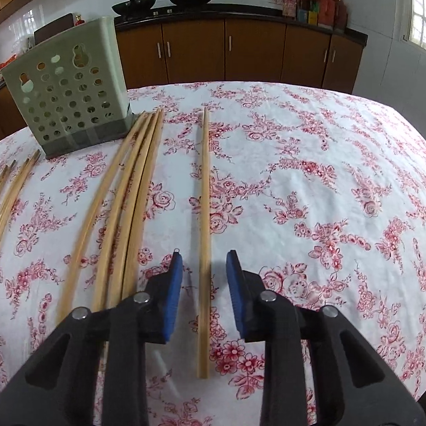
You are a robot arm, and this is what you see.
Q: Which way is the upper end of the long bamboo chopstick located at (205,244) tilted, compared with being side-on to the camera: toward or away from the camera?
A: Away.
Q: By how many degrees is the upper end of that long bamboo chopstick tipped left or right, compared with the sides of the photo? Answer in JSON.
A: {"direction": "none", "degrees": 0}
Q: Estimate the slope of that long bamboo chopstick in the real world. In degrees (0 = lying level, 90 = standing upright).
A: 1°.
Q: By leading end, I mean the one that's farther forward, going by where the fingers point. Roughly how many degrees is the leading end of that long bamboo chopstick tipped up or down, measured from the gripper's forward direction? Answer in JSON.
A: {"direction": "up", "degrees": 40}
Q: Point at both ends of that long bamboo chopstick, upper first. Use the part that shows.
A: (205,107) and (203,378)
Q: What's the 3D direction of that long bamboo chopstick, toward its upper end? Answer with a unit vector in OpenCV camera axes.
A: [-0.02, -0.83, 0.56]
